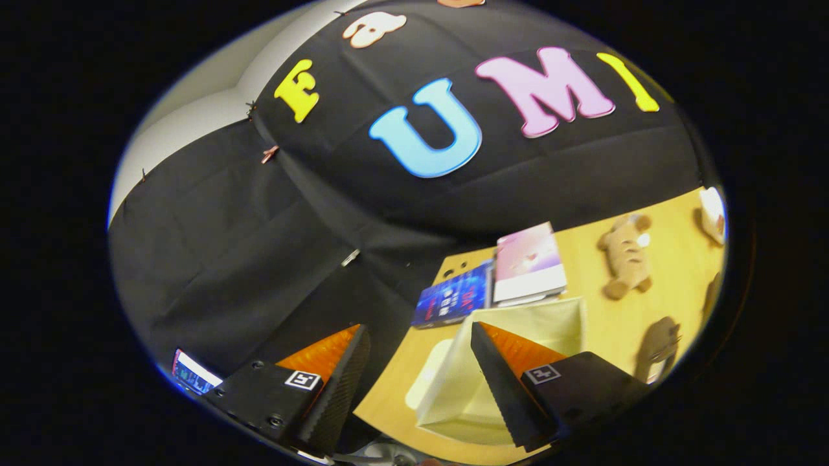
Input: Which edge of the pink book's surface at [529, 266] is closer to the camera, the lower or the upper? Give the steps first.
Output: Normal (right, down, forward): x=-0.65, y=-0.69, z=-0.31
Result: The lower edge
